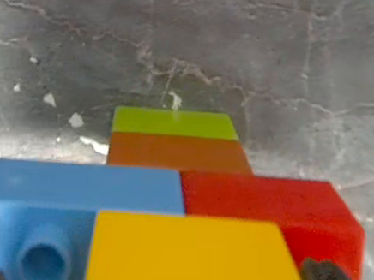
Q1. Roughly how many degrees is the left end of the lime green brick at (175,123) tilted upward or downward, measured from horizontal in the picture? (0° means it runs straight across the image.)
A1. 4 degrees up

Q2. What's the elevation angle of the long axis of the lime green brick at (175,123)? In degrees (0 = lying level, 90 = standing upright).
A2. 2 degrees

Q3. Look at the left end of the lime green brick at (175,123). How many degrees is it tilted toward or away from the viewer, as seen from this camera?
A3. 0 degrees

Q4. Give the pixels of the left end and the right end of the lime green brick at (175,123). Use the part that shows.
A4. (112,118) and (238,127)

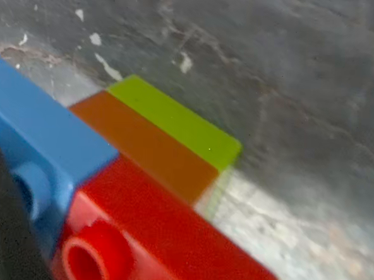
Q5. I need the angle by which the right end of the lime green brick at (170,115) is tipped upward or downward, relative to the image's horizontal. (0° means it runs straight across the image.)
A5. 34 degrees down

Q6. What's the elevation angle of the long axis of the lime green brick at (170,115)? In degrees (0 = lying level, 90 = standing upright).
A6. 1 degree

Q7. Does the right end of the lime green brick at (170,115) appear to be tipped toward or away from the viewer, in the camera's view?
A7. toward

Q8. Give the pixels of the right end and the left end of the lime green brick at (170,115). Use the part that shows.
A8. (236,160) and (114,77)

